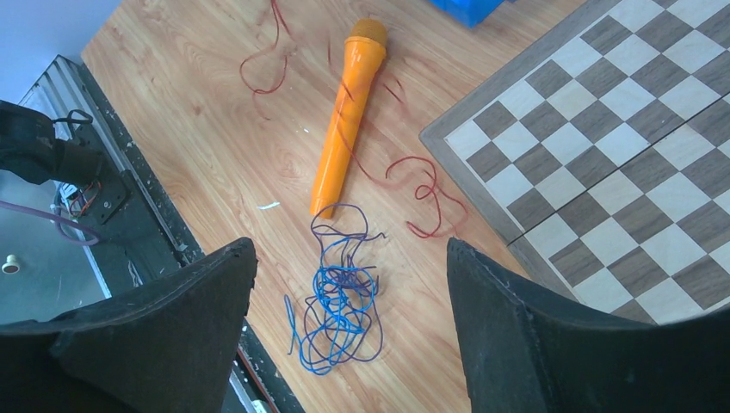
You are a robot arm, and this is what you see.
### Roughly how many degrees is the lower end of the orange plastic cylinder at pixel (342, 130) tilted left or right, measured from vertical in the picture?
15 degrees left

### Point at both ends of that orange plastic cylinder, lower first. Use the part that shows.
(319, 216) and (368, 38)

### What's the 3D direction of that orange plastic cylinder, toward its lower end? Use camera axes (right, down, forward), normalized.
(-0.26, 0.97, -0.01)

